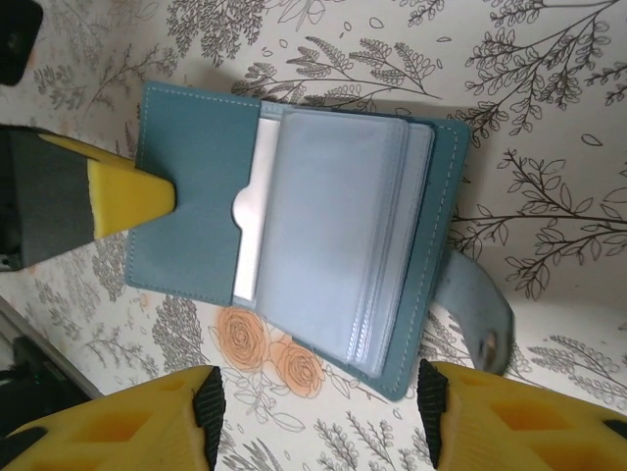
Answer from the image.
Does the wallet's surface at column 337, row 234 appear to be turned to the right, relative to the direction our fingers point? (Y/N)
N
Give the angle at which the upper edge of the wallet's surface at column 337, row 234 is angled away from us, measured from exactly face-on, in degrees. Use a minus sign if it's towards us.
-4
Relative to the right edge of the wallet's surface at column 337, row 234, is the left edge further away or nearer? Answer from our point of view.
further away
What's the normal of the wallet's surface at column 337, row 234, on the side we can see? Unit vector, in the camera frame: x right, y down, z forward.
[-0.64, 0.06, -0.77]
